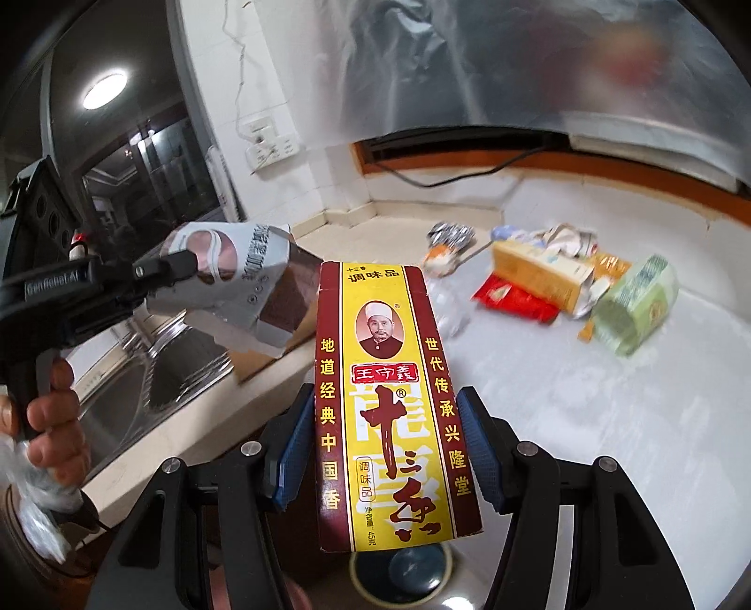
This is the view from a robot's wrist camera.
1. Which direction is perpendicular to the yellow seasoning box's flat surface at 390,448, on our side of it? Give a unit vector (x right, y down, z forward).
x=0.06, y=-0.65, z=-0.75
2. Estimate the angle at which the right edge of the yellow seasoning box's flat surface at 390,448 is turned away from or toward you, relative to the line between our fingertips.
away from me by 5 degrees
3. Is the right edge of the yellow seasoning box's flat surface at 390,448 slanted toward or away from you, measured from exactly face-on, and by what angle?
away from me by 6 degrees
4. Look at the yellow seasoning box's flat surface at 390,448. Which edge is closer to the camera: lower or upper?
the lower edge
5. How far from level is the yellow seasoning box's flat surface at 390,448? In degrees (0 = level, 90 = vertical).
26 degrees
